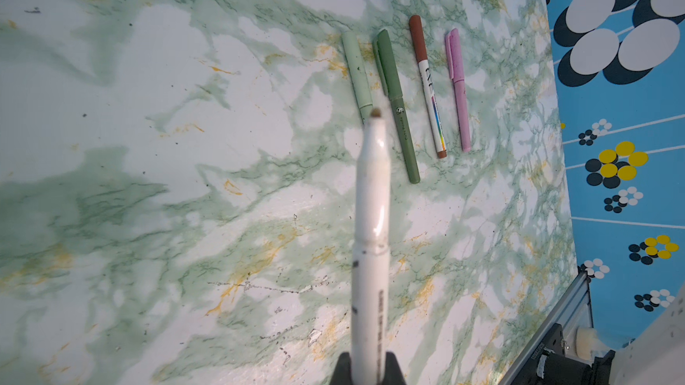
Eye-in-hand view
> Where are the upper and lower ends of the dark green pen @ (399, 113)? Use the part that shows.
(377, 32) and (417, 183)
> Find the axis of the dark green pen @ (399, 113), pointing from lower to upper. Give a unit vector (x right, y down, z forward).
x=-0.32, y=-0.94, z=-0.10
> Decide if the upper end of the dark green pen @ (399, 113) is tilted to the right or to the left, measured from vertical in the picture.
left
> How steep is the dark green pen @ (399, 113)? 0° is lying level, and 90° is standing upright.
1°
